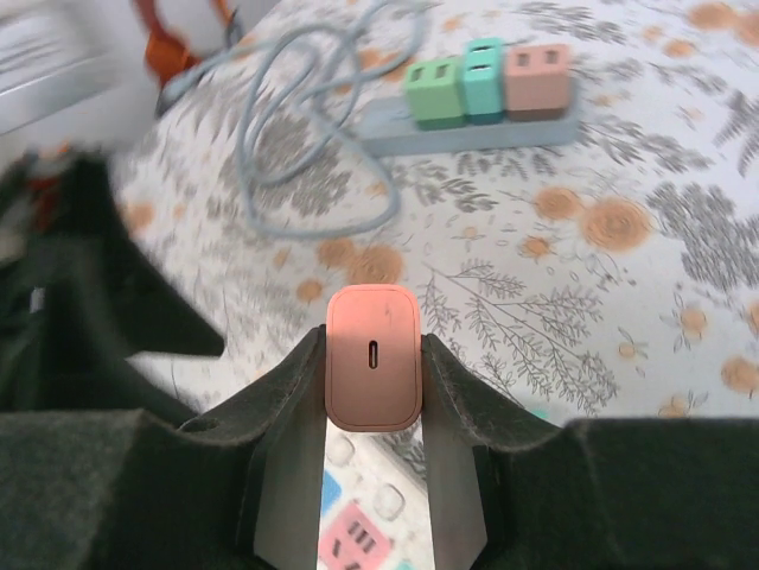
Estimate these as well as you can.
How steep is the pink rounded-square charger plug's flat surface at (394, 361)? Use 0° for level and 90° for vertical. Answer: 20°
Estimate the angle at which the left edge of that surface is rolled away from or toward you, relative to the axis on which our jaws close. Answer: Away from me by 3°
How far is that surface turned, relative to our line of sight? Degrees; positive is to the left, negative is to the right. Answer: 1
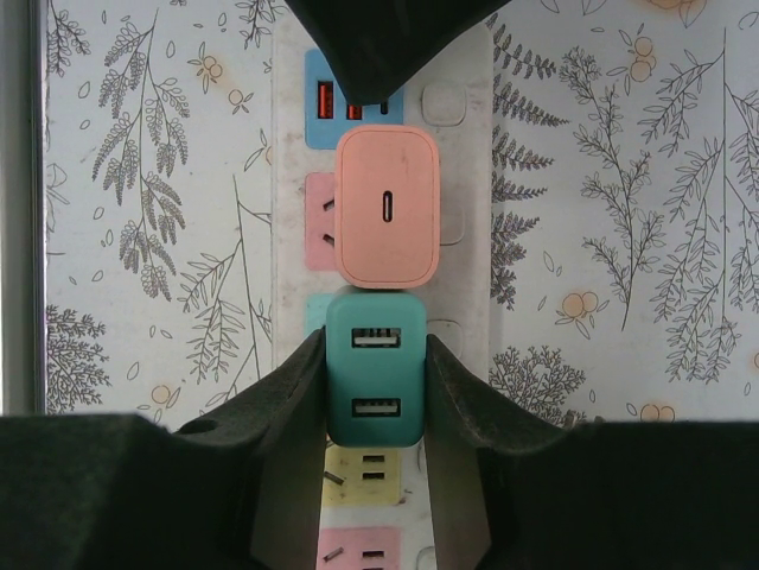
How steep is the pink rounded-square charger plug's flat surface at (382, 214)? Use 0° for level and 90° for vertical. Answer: 2°
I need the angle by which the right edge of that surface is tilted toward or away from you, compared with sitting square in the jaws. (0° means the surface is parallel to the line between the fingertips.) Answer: Away from me by 4°
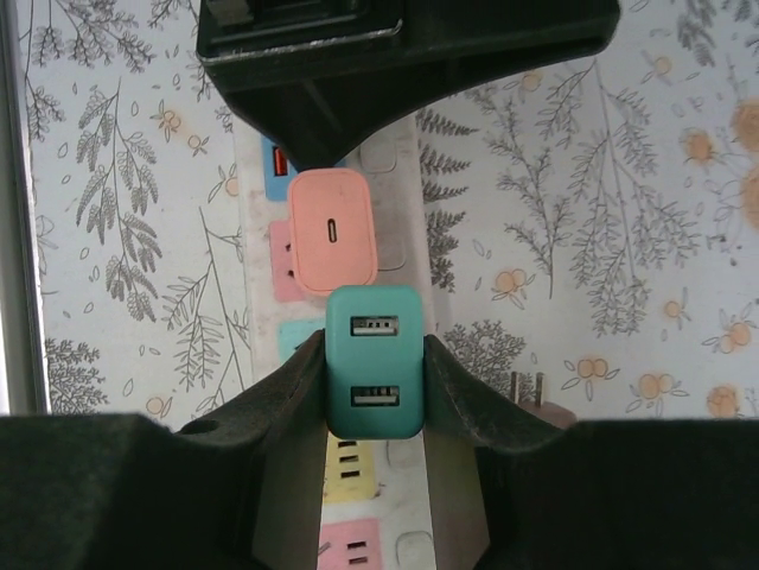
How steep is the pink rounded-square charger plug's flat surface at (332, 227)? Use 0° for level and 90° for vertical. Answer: 3°
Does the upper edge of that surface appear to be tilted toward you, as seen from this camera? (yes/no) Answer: No
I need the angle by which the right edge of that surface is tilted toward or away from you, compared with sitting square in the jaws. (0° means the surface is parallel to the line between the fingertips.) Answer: Away from me by 7°
